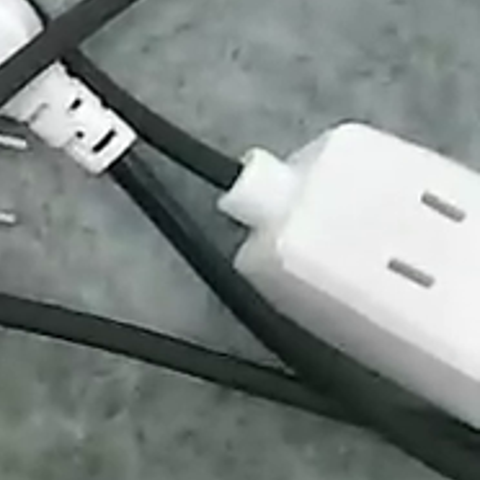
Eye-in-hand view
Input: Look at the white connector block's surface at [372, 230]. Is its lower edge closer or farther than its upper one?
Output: Closer.
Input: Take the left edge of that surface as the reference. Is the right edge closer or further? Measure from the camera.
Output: Further.
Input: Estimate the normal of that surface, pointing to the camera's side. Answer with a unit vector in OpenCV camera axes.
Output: x=0.35, y=-0.14, z=-0.93
